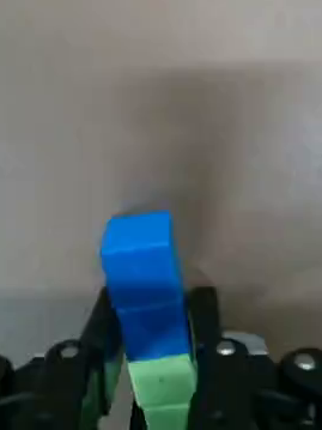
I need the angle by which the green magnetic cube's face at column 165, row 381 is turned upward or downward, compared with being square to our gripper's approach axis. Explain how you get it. Normal (right, down, forward): (0.00, 0.37, -0.93)
Fingers: (0.06, -0.26, 0.96)
Result: Down by 7 degrees
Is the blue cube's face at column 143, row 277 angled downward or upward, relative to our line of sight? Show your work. Normal (right, down, forward): (0.02, 0.41, -0.91)
Result: Down
